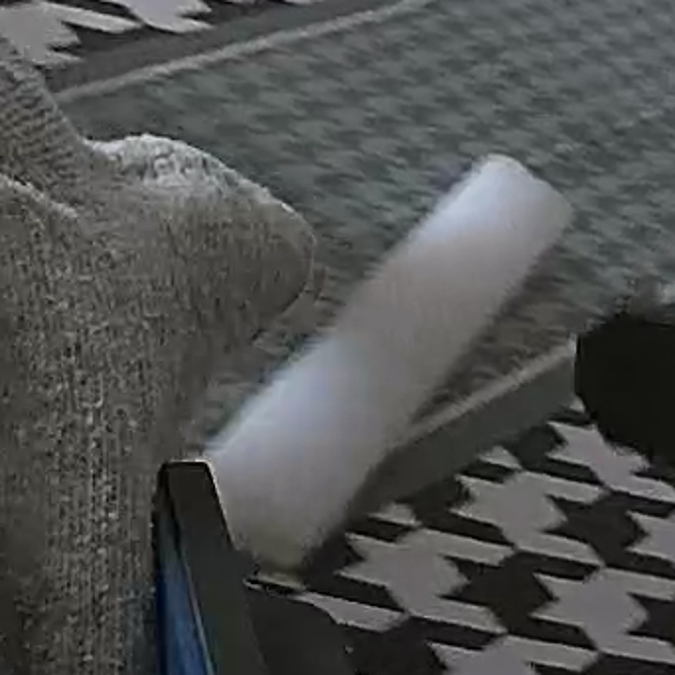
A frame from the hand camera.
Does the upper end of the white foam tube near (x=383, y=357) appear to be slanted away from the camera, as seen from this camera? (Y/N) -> Y
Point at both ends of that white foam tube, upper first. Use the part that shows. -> (x=534, y=173) and (x=224, y=534)
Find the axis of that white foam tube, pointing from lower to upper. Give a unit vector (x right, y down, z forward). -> (0.53, -0.57, 0.64)
